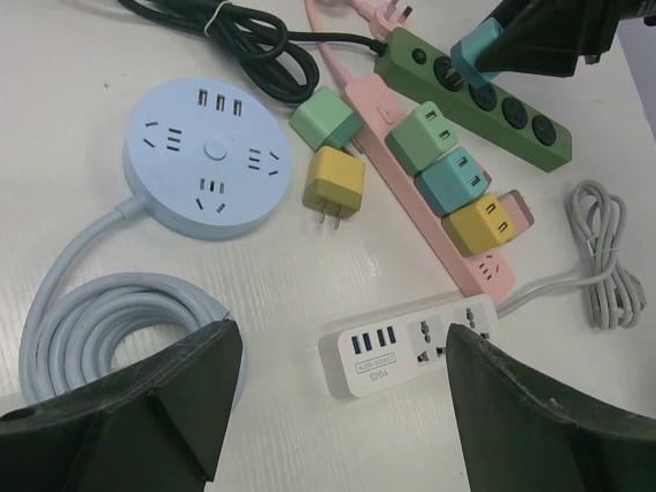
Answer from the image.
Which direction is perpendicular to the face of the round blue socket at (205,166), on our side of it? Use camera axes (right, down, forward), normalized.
[0.43, -0.28, -0.86]
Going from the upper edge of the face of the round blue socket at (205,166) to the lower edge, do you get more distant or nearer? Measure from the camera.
nearer
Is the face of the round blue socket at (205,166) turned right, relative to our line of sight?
yes
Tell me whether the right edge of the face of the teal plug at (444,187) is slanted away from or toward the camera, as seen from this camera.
toward
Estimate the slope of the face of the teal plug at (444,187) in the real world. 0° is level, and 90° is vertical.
87 deg
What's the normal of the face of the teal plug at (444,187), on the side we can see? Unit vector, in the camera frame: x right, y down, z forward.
[-0.68, 0.48, -0.55]
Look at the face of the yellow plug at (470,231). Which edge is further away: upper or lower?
lower
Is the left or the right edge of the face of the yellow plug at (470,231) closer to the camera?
right
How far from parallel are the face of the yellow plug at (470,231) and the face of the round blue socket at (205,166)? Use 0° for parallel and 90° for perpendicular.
89 deg
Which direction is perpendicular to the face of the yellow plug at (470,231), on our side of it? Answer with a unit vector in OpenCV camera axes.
[-0.70, 0.51, -0.50]
